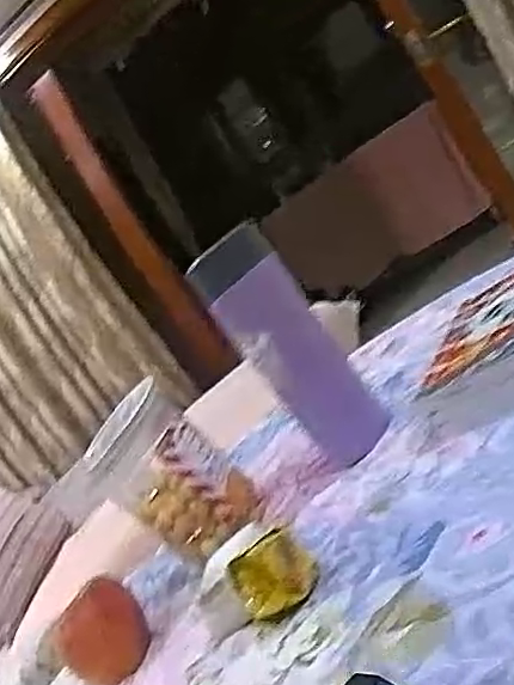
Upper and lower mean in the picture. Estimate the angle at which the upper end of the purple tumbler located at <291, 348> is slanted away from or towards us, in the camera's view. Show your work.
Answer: Ends: upper <216, 243>; lower <370, 450>
Axis, lower to upper (right, down, forward): (-0.62, -0.78, -0.07)
Result: towards by 6 deg
